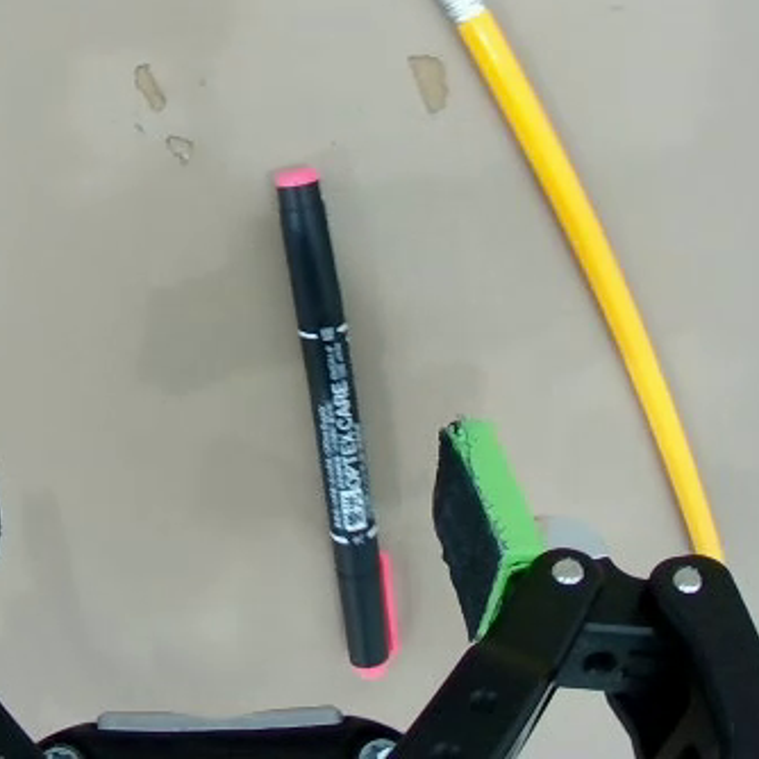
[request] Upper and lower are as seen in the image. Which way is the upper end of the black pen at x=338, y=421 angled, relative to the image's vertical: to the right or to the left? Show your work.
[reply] Ends: upper x=293, y=168; lower x=374, y=676
Result: Left.
